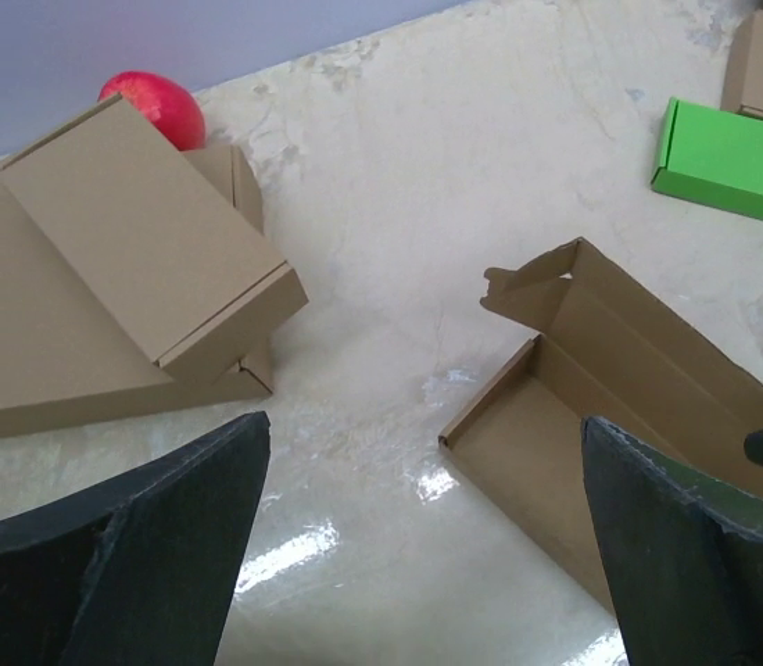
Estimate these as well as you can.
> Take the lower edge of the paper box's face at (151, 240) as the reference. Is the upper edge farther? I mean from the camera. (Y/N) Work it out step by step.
Normal (right, down, forward): (-0.10, -0.37, -0.92)
Result: Y
